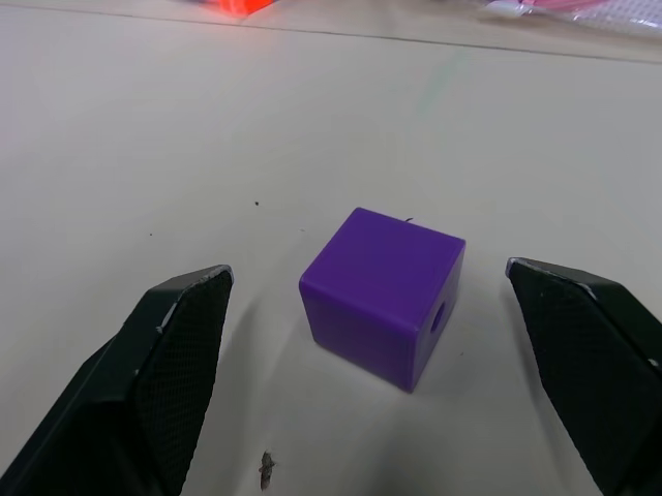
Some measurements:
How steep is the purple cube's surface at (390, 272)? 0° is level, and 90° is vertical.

1 degree

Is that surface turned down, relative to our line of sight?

No

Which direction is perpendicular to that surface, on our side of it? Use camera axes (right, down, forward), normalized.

(-0.10, -0.68, -0.72)

